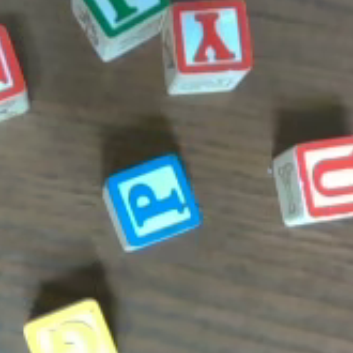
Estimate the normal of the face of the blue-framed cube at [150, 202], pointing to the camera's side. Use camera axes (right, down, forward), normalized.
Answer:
(0.14, -0.14, -0.98)
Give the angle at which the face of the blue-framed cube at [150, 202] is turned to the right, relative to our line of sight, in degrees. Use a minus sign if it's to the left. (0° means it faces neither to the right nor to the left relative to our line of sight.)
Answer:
6
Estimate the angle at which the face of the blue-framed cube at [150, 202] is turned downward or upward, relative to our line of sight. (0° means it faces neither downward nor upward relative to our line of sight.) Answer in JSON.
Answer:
{"direction": "up", "degrees": 6}
